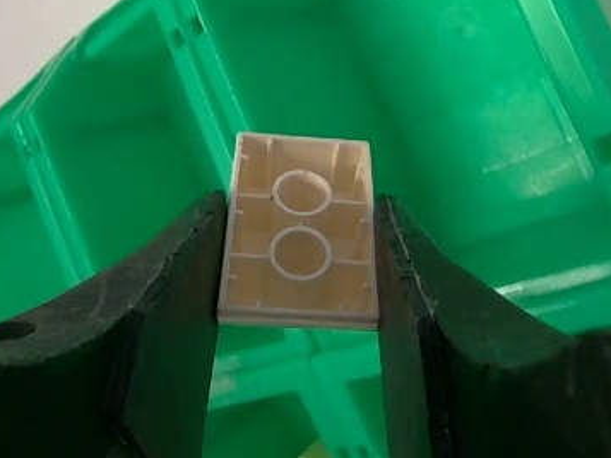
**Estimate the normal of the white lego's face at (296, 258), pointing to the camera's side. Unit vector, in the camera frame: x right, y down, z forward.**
x=0.06, y=-0.47, z=-0.88

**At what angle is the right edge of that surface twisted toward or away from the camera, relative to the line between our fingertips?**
away by 5°

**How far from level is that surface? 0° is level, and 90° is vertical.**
61°

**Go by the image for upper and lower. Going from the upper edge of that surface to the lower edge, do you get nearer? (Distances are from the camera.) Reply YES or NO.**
YES

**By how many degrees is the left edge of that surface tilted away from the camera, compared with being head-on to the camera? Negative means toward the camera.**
-3

